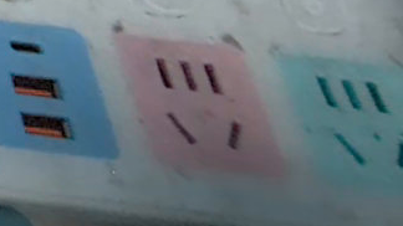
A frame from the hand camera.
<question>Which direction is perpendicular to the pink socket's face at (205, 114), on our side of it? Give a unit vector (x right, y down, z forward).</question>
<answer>[0.63, -0.31, -0.71]</answer>
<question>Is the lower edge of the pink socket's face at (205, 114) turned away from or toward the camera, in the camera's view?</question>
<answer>toward</answer>
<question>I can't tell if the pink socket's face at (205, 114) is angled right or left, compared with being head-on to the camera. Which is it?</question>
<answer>right</answer>
